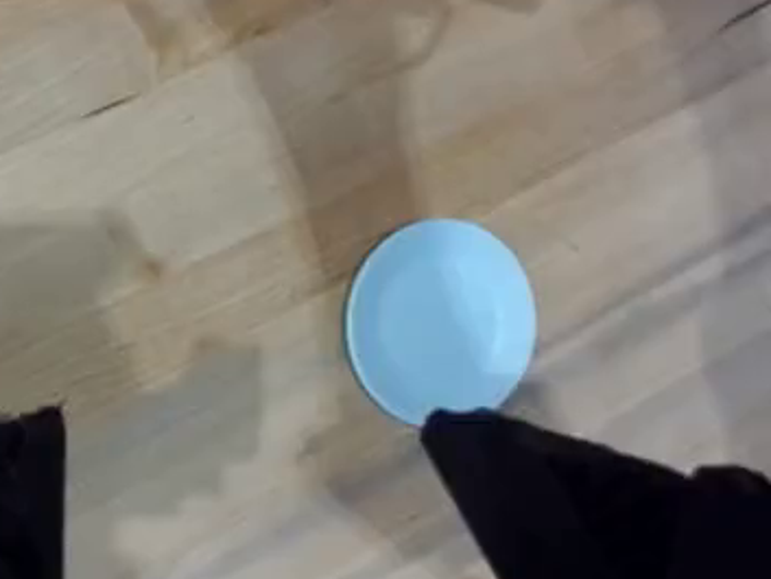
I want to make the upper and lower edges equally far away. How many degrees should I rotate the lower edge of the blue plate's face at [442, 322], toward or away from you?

Turn it 2 degrees away from me.

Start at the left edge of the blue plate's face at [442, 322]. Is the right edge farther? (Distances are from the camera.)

Yes.

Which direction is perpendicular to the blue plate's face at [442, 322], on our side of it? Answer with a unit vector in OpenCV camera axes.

(0.51, -0.07, -0.86)

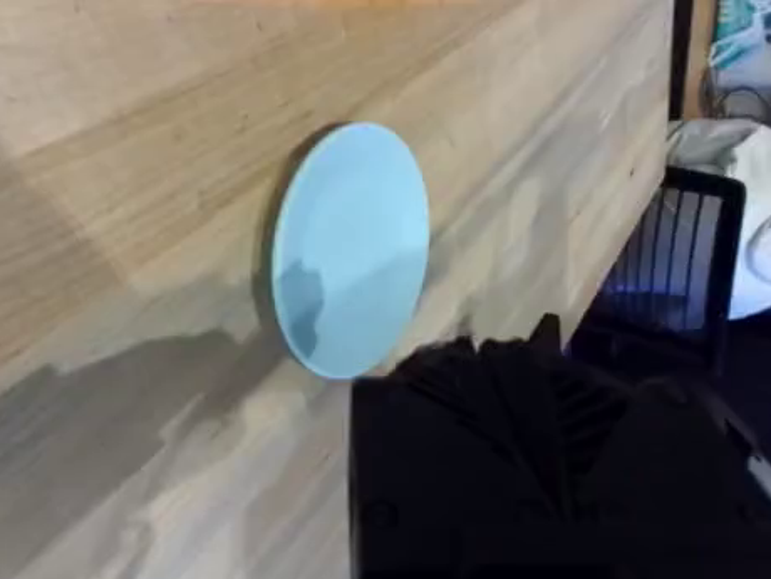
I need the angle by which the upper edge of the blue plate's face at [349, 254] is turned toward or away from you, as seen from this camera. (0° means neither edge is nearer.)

10 degrees toward.

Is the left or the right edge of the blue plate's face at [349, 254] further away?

Right.

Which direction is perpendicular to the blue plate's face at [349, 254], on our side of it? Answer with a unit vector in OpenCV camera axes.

(0.81, 0.15, -0.56)

